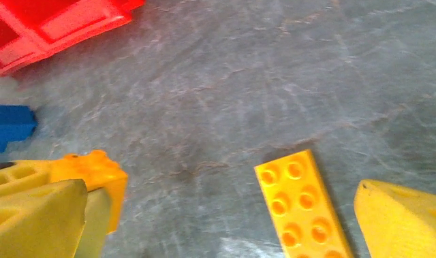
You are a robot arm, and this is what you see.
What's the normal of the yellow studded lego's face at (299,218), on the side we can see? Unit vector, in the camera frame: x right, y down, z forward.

x=-0.52, y=0.04, z=-0.86

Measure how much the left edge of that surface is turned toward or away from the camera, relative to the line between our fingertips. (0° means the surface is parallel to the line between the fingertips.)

30° away

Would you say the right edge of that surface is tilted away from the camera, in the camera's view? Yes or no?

No

